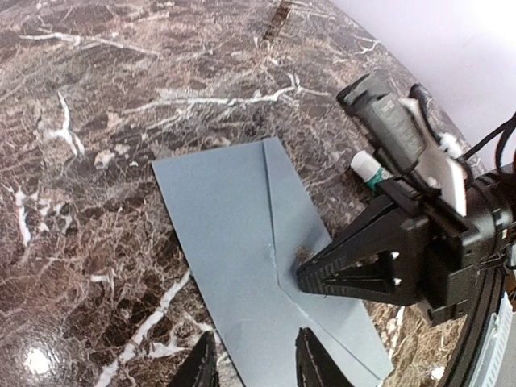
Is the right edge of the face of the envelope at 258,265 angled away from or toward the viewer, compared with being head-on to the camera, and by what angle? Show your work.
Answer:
Normal (right, down, forward): [0.36, -0.45, -0.81]
Result: Away by 22 degrees
